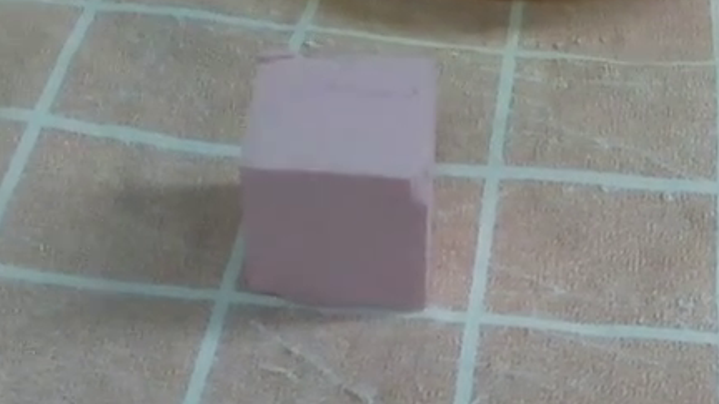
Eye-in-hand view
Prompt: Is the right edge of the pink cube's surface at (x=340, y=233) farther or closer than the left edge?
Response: closer

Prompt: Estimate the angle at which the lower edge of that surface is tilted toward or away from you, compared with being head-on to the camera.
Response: 45 degrees away

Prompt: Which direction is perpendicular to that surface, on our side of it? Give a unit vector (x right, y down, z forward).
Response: (-0.13, 0.69, -0.71)

